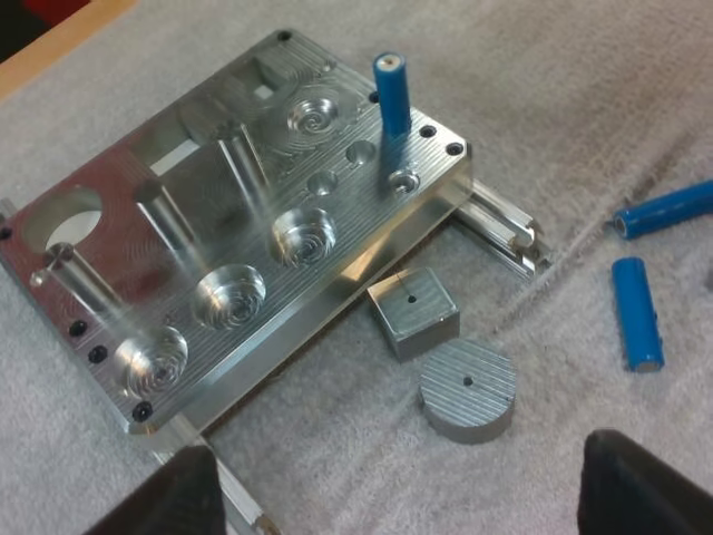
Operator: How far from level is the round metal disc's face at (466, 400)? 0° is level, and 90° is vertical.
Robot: 2°
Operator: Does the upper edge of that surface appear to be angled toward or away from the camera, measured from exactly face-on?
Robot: away
